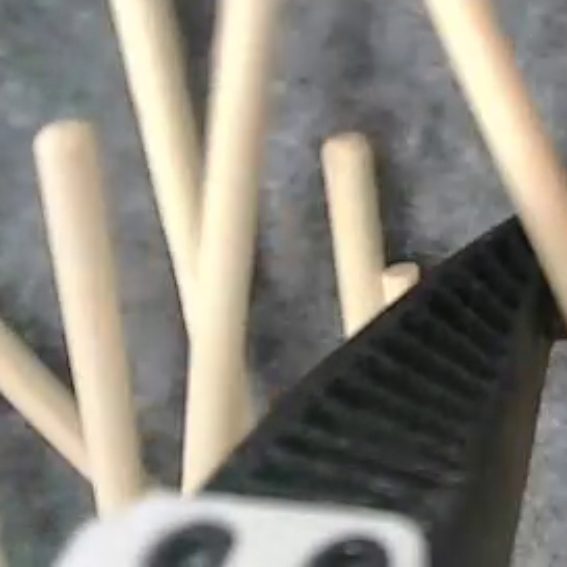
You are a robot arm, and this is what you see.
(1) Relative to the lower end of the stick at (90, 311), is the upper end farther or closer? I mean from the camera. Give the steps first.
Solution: Ends: upper (57, 122); lower (125, 507)
Axis, lower to upper (right, down, forward): x=-0.13, y=-0.89, z=-0.44
Result: closer
